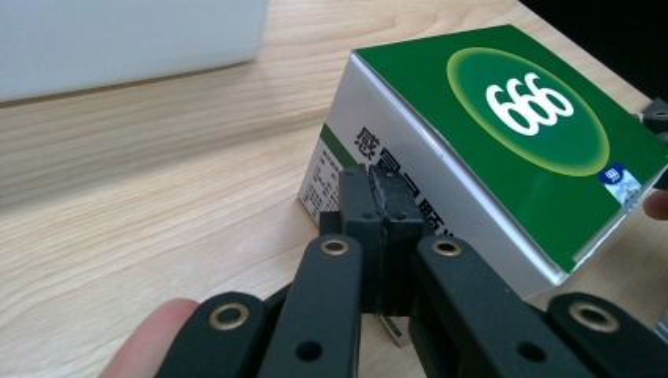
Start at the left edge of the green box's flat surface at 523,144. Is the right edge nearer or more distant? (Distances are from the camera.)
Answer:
more distant
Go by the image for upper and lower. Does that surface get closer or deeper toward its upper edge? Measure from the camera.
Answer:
deeper
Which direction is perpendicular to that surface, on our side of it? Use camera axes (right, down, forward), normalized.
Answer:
x=0.25, y=-0.54, z=-0.80
